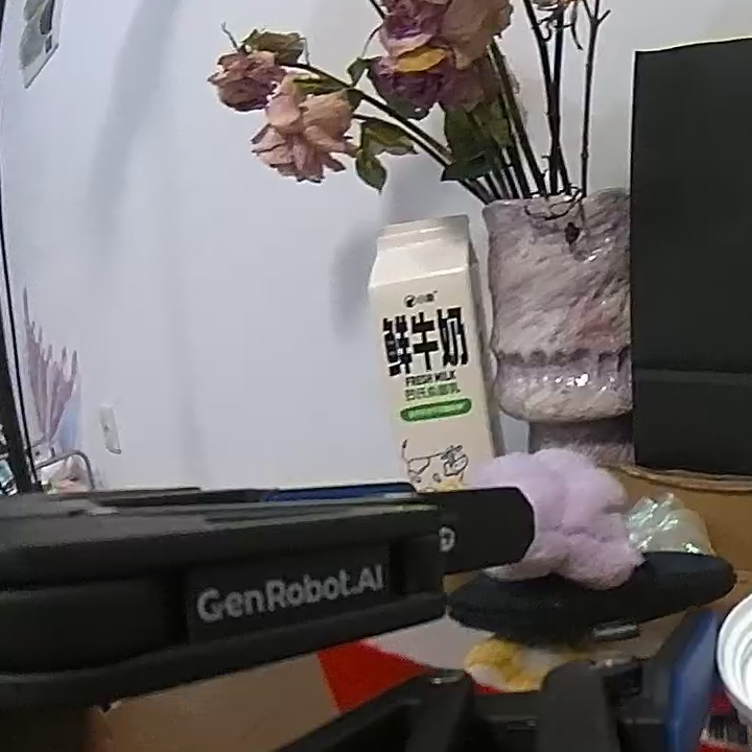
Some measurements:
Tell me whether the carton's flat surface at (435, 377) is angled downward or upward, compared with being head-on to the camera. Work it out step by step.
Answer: Normal (right, down, forward): [-0.25, 0.17, -0.95]
Result: down
